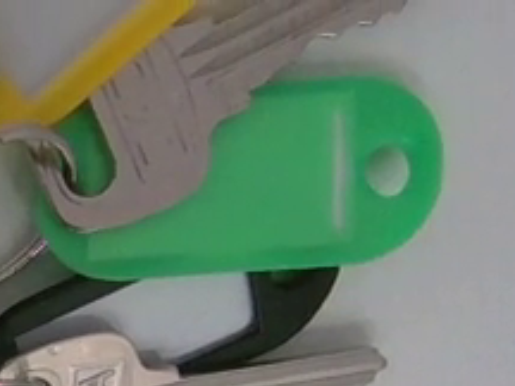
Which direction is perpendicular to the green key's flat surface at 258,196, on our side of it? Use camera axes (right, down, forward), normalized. [0.34, 0.03, -0.94]
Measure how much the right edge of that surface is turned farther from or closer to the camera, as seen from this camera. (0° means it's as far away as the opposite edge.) 20° farther
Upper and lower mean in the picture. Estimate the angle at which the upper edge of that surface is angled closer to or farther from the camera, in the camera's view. 2° closer
